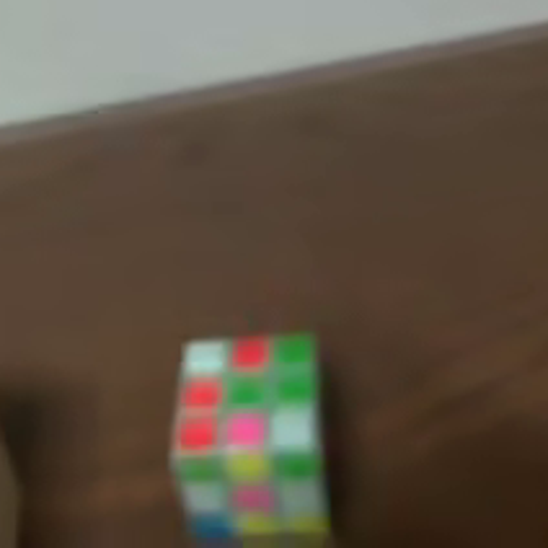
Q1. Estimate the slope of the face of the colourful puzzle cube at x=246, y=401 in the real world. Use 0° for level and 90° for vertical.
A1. 1 degree

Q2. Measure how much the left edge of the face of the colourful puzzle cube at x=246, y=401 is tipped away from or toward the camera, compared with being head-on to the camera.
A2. Away from the camera by 11 degrees

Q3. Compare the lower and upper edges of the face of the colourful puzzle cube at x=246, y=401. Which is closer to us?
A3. The lower edge

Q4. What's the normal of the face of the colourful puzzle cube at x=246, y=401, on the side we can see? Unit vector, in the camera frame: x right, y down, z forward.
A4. (-0.13, -0.71, -0.69)

